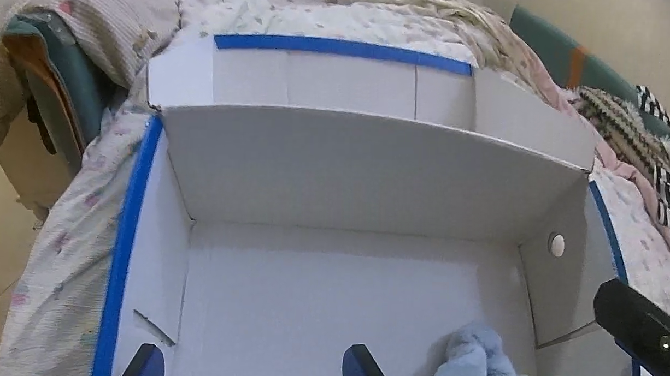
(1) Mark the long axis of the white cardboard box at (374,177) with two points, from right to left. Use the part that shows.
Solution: (580,215) and (160,167)
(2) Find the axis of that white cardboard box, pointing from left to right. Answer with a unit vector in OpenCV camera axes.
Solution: (0.98, 0.07, 0.19)
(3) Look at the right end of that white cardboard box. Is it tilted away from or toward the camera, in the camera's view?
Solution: away from the camera
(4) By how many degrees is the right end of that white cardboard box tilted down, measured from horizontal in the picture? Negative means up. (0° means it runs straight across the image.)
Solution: 7
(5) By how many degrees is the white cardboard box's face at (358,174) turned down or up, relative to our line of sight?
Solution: 49 degrees down
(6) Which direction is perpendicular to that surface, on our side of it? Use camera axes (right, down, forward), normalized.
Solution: (0.06, 0.78, -0.63)
